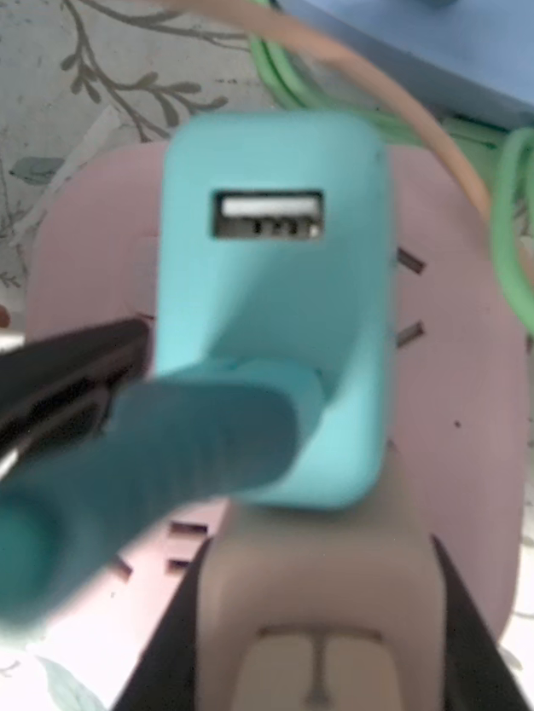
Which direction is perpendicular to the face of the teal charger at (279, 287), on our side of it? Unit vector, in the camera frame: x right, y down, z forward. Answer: x=-0.19, y=0.19, z=-0.96
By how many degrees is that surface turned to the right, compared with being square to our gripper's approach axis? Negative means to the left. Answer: -7
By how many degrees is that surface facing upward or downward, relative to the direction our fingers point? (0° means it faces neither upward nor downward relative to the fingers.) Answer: 26° upward
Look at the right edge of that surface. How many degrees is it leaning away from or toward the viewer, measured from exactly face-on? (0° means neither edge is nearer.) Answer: 10° toward the viewer
